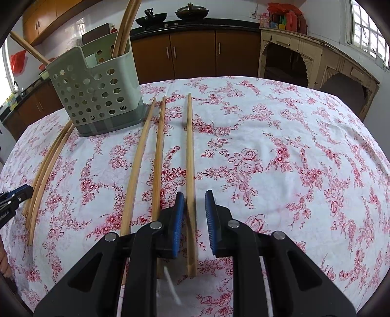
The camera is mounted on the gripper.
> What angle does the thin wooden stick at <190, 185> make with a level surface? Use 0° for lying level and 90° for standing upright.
0 degrees
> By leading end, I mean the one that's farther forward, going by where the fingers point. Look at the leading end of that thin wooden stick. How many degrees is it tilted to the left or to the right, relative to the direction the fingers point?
left by 2 degrees
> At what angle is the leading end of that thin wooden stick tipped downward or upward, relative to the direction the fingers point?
up by 35 degrees
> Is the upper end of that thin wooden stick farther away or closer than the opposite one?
farther away
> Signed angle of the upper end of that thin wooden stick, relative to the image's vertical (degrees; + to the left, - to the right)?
1
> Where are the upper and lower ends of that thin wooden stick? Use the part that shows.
<189, 93> and <192, 276>
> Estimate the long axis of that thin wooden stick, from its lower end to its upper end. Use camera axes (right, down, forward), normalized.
x=-0.03, y=-0.76, z=0.65
